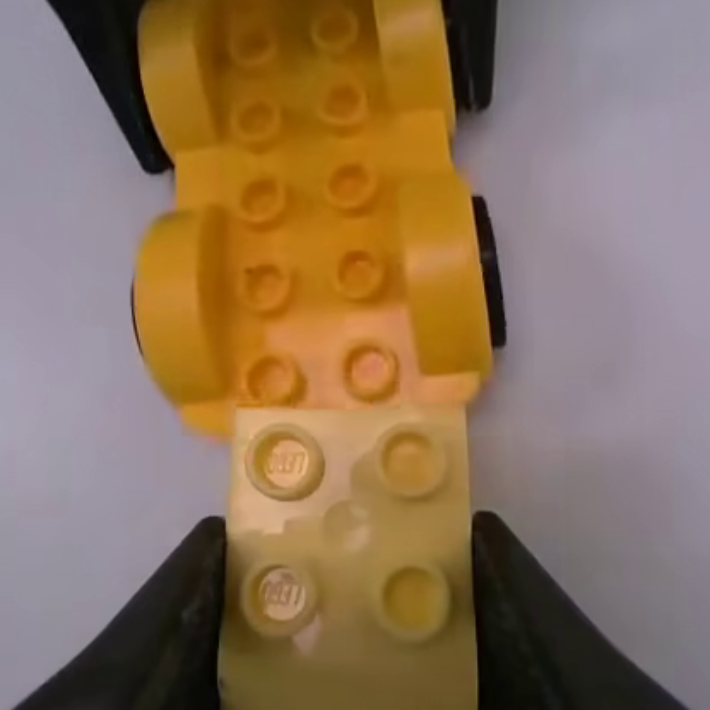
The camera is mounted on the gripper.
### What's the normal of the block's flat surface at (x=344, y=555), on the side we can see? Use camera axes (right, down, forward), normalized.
(-0.08, -0.27, -0.96)

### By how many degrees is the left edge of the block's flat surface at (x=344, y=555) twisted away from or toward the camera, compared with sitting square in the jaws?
Away from the camera by 4 degrees

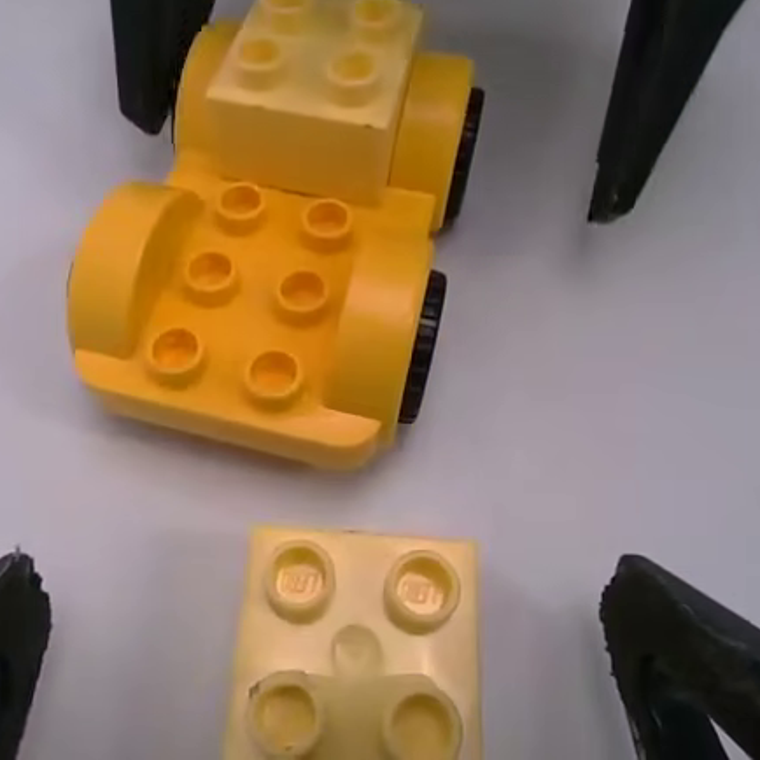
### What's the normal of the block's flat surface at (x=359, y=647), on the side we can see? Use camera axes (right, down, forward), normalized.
(0.12, -0.51, -0.85)

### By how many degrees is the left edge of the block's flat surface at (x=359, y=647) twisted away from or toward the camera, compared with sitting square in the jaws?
Toward the camera by 2 degrees

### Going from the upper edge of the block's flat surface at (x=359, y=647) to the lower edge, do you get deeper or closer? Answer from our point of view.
Closer

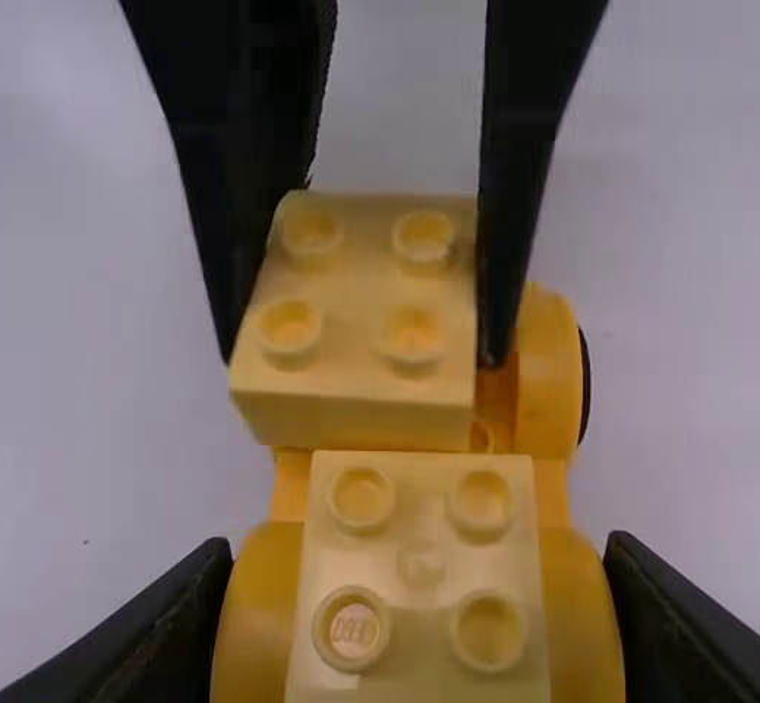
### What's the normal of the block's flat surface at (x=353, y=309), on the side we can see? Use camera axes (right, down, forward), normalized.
(-0.04, -0.47, -0.88)

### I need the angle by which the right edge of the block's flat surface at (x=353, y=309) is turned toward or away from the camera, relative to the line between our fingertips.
Away from the camera by 2 degrees

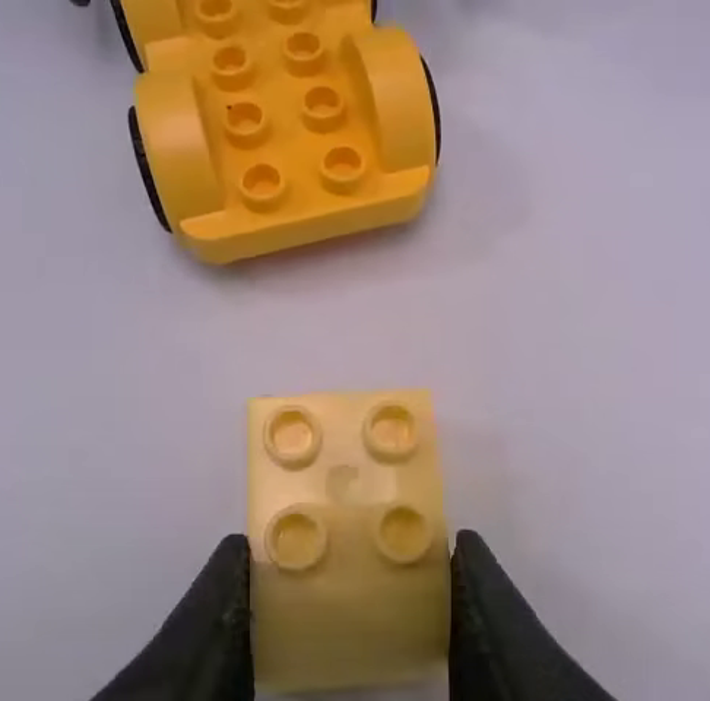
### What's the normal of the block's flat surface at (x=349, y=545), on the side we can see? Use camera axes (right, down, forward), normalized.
(0.03, -0.26, -0.96)

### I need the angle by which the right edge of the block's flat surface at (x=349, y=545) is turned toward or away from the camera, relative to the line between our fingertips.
Away from the camera by 2 degrees

